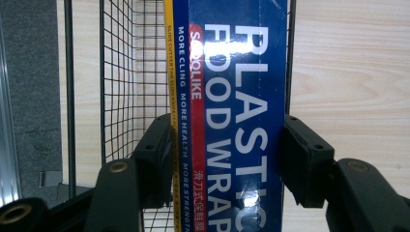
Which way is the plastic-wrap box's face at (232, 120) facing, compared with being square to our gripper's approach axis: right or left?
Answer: right
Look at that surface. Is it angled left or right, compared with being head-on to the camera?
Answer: right
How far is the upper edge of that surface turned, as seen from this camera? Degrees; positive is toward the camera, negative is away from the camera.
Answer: 7
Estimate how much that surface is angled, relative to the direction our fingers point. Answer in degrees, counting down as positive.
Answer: -12
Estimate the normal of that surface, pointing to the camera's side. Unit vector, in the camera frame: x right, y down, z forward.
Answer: x=0.14, y=0.10, z=-0.99
